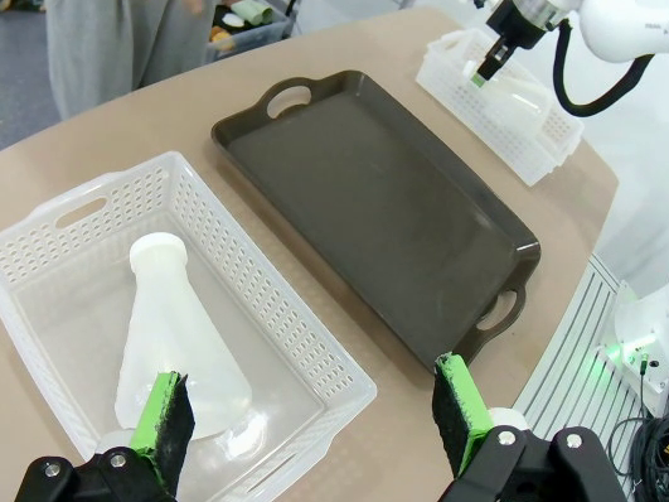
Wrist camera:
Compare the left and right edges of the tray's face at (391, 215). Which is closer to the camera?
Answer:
Left
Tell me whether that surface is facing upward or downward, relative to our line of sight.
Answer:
Up
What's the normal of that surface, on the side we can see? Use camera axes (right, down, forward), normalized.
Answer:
x=0.34, y=-0.48, z=-0.81
